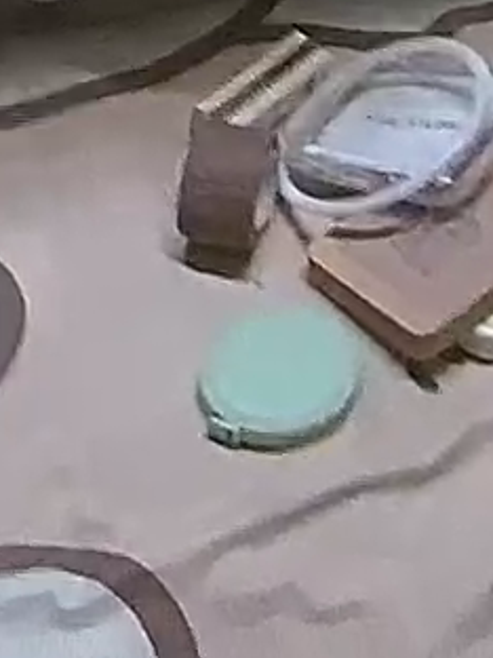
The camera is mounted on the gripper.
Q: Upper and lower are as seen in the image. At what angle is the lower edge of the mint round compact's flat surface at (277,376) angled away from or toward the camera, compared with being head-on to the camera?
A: 26 degrees toward
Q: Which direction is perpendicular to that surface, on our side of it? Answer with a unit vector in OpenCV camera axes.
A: x=-0.01, y=-0.48, z=-0.88
